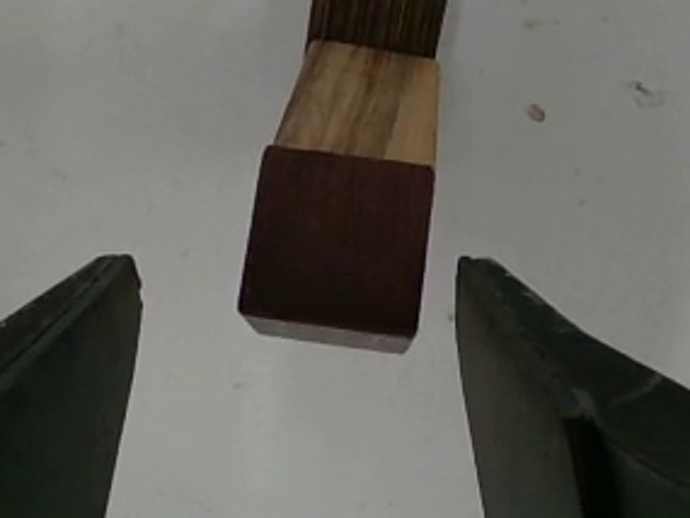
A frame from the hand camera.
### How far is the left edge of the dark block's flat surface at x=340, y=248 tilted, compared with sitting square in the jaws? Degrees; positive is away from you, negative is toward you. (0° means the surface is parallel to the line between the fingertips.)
-2

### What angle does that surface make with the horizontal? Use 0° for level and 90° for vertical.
35 degrees

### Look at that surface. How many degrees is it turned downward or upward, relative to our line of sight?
Up by 1 degree

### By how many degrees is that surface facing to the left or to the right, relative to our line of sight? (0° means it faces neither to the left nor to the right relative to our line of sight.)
Right by 3 degrees

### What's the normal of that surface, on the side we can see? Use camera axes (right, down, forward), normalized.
(0.05, -0.01, -1.00)

